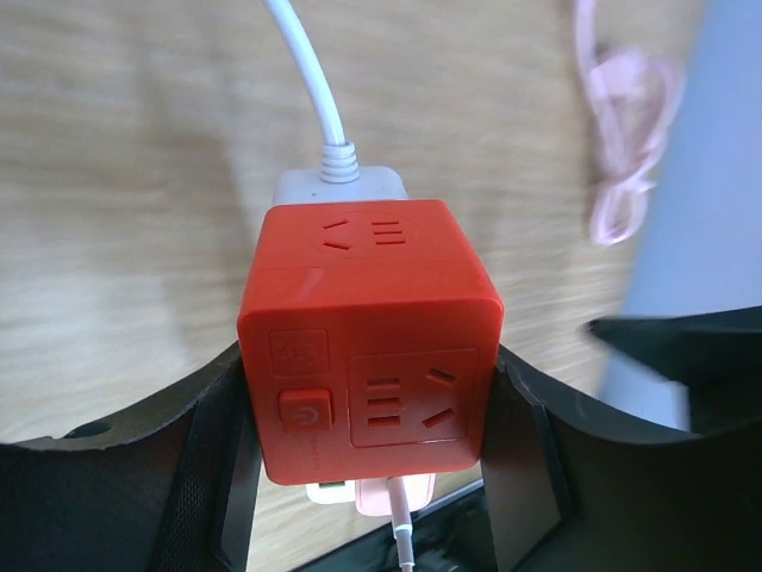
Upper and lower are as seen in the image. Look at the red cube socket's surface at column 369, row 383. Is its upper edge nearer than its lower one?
Yes.
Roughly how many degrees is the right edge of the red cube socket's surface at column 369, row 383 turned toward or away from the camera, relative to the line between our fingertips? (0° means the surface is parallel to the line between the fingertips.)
Away from the camera by 5 degrees.
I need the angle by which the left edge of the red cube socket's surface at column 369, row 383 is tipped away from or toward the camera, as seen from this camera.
Toward the camera by 6 degrees.
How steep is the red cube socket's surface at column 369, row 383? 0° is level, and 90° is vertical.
32 degrees.
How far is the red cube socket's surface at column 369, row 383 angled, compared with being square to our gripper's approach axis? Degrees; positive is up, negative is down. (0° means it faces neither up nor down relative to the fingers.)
20
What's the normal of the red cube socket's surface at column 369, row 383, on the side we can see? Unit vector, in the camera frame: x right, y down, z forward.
x=0.10, y=0.50, z=-0.86
